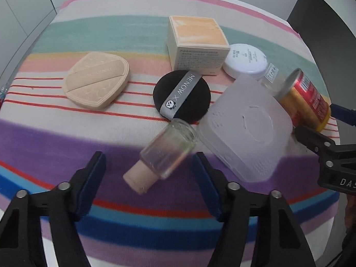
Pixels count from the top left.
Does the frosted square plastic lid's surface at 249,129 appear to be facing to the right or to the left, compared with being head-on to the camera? Right.
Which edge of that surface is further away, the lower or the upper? Upper.
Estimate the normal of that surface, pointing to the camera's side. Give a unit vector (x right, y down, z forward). (0.15, -0.24, -0.96)
